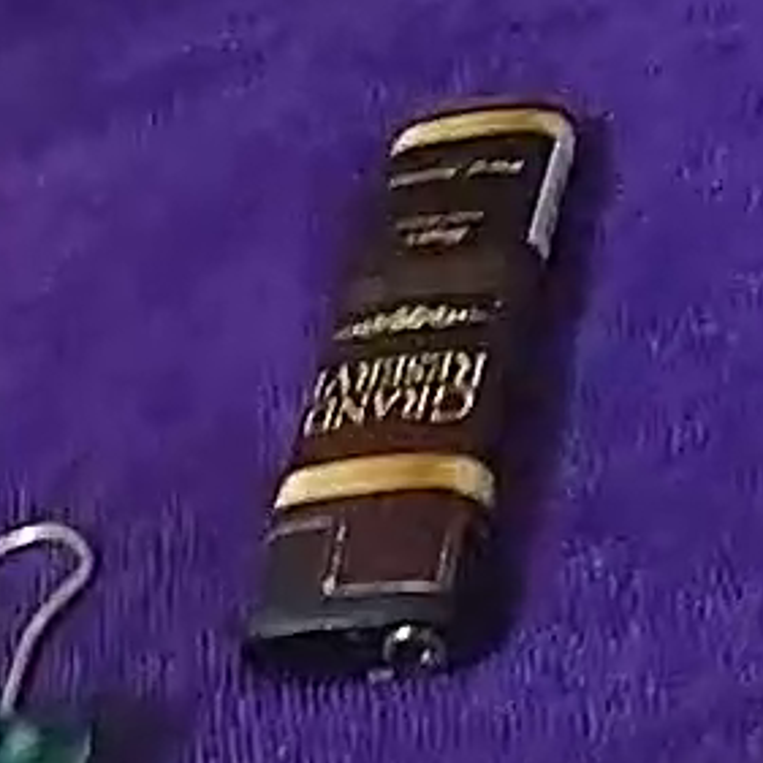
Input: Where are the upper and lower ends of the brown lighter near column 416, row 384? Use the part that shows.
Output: column 509, row 95 and column 342, row 679
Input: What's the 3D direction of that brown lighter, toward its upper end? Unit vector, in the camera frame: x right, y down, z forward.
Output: (0.20, -0.73, 0.65)
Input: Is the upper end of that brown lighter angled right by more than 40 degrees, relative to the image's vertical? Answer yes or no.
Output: No
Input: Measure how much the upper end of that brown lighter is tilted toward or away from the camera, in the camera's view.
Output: 43 degrees away from the camera
